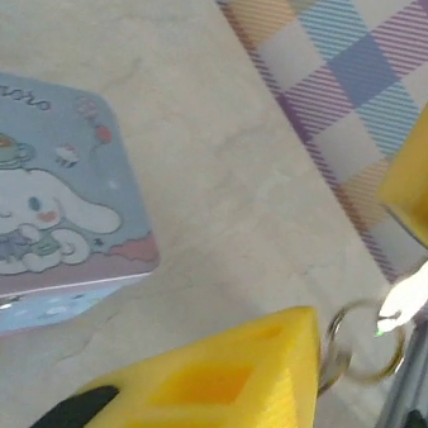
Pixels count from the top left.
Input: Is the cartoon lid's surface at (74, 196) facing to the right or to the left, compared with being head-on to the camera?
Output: to the right
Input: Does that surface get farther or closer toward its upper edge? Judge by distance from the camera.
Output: farther
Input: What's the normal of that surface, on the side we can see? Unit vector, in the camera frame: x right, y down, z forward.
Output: x=0.68, y=-0.44, z=-0.59
